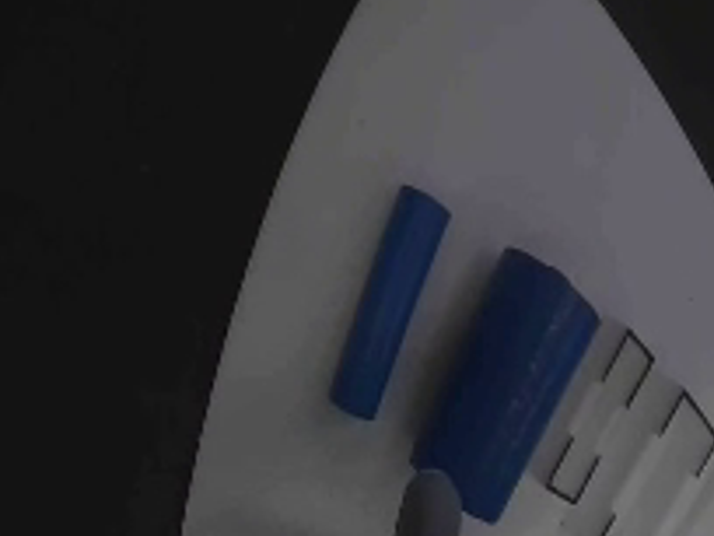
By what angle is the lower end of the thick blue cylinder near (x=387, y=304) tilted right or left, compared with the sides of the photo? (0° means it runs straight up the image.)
20 degrees left
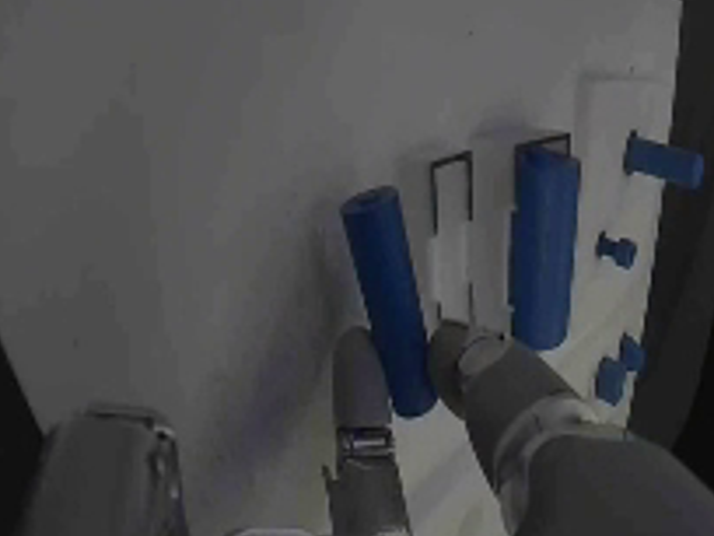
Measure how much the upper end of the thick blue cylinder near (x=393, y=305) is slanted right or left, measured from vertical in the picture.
11 degrees left
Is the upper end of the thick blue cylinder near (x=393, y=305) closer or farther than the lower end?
closer
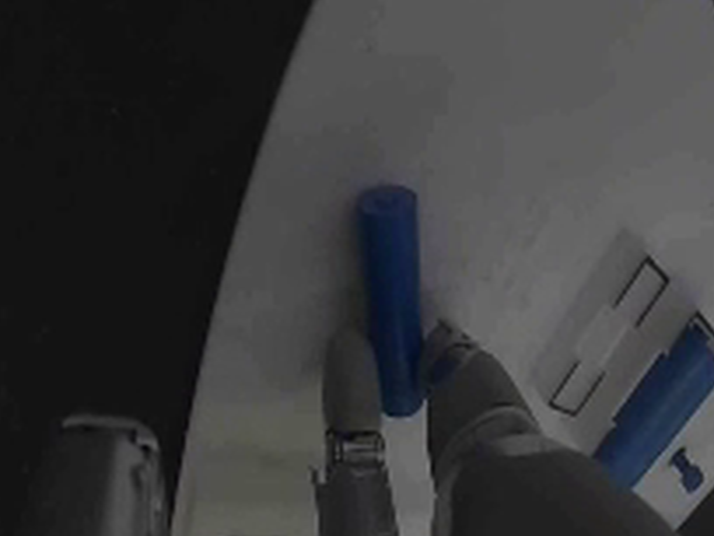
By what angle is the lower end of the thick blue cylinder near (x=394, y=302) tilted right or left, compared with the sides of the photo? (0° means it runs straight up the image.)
4 degrees right
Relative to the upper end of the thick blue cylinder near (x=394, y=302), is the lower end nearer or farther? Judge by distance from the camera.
farther
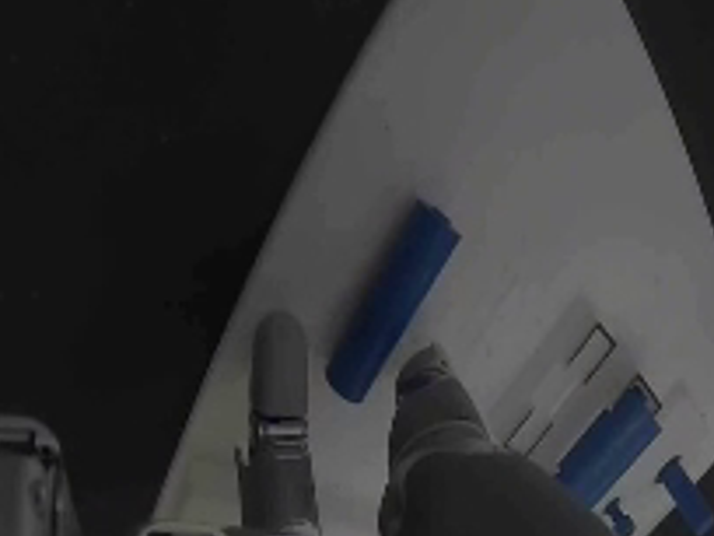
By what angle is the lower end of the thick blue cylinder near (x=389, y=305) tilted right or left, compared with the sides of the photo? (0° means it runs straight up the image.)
30 degrees left
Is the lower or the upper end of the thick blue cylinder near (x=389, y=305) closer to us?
the upper end
